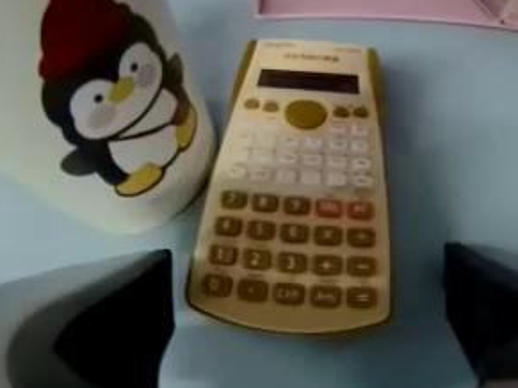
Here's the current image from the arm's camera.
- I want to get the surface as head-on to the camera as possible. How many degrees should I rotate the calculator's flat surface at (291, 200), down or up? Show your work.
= Normal (right, down, forward): x=-0.13, y=-0.38, z=-0.92
Result: turn it 21 deg down
